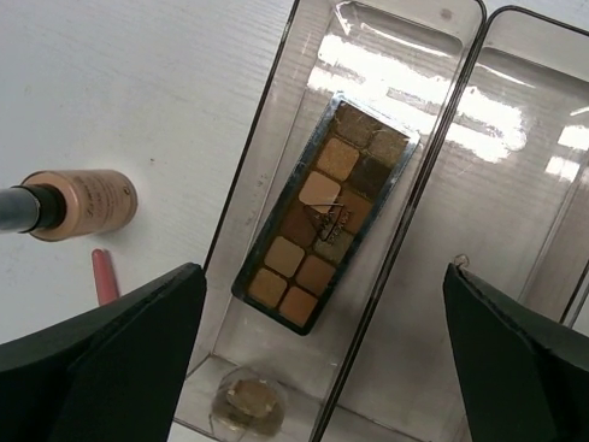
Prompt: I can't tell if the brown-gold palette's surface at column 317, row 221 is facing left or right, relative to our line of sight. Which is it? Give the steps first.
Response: Normal (right, down, forward): [-0.24, 0.10, -0.97]
Result: Left

